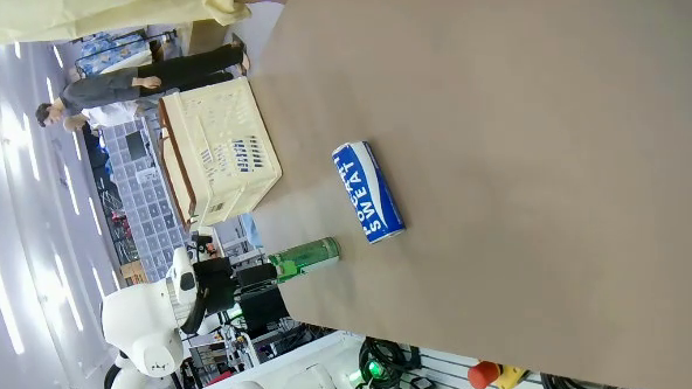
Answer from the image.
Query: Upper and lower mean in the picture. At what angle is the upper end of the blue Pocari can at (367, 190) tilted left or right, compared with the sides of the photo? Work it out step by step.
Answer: Ends: upper (347, 143); lower (386, 237)
Result: 22° left
